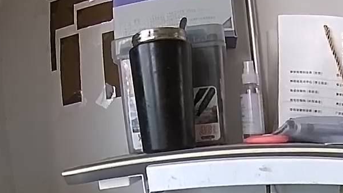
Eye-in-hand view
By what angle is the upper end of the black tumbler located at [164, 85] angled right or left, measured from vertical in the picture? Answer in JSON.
{"direction": "left", "degrees": 5}
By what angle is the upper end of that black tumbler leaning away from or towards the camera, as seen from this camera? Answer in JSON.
{"direction": "away", "degrees": 8}
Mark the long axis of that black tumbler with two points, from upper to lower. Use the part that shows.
[159, 19] and [170, 151]
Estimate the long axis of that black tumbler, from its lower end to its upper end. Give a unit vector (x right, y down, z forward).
(-0.10, -0.99, 0.10)
